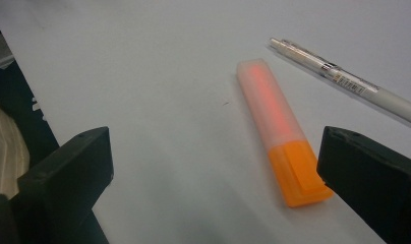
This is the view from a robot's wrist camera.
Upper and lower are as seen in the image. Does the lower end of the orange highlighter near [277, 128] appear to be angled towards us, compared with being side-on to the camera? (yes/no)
Yes.
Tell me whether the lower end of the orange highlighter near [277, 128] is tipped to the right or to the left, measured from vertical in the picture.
Right.
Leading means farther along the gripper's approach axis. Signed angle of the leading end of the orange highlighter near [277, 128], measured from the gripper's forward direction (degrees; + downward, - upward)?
-38
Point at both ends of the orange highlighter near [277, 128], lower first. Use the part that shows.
[310, 204] and [248, 60]
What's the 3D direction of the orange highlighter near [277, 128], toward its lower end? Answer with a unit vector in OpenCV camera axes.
(0.18, 0.82, -0.54)
